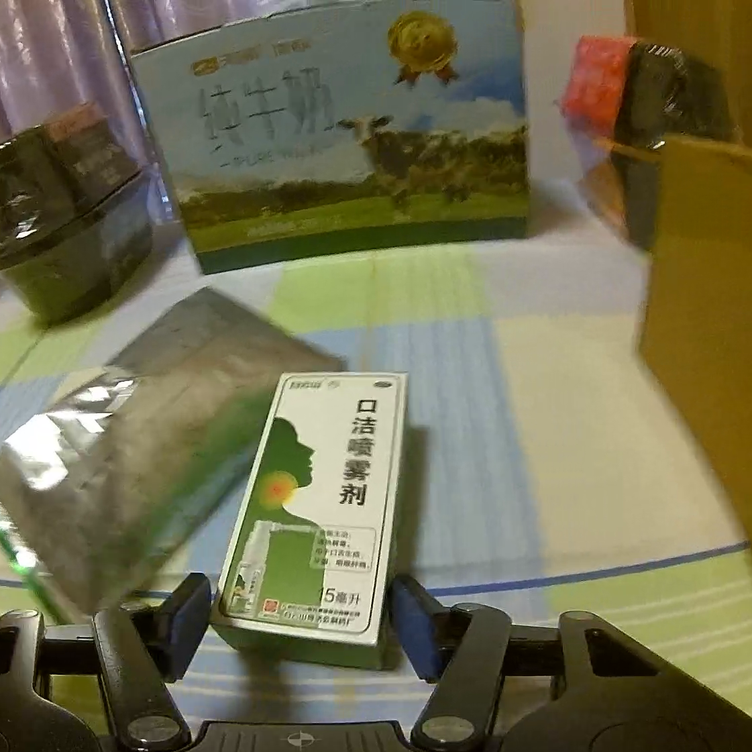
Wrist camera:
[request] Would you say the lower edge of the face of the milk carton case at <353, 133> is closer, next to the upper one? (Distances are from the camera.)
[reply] no
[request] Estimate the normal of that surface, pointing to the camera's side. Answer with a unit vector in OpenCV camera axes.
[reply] x=0.03, y=0.62, z=-0.79
